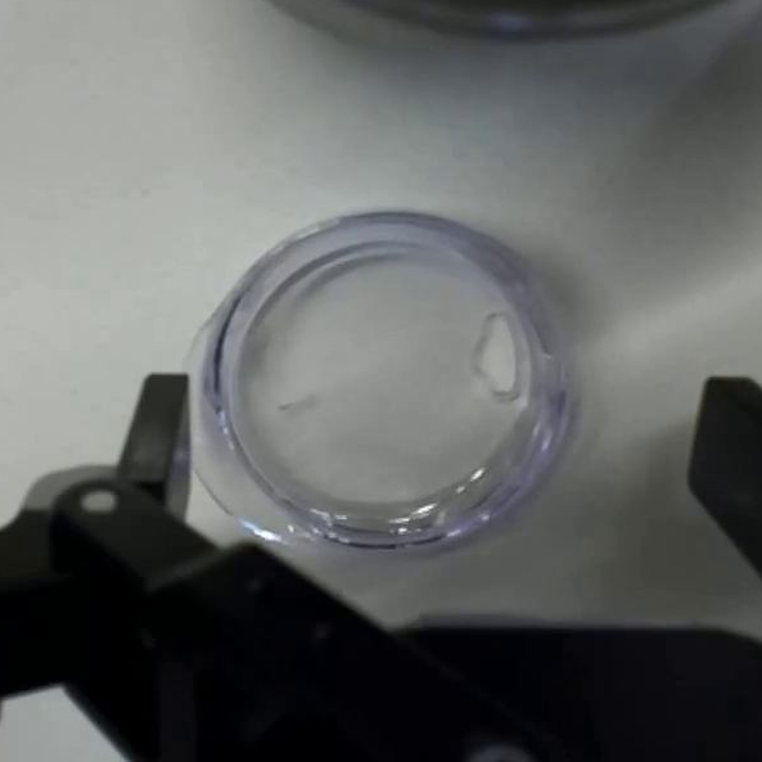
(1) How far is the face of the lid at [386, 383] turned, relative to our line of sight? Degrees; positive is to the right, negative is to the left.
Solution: 4
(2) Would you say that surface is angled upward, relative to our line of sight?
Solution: no
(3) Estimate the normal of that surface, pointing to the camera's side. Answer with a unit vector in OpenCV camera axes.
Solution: [0.06, 0.37, -0.93]
